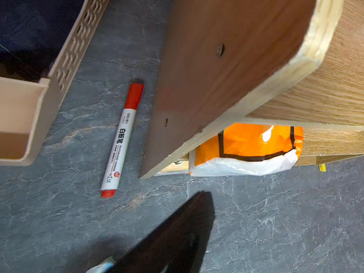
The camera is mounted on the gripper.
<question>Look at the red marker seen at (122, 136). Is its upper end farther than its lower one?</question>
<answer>yes</answer>
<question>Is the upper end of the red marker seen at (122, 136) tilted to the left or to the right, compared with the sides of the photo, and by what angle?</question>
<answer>to the right by 15 degrees</answer>
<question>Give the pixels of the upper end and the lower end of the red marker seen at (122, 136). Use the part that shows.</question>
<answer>(137, 83) and (106, 197)</answer>
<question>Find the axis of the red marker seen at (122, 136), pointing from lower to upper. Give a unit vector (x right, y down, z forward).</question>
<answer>(0.09, -0.97, 0.21)</answer>
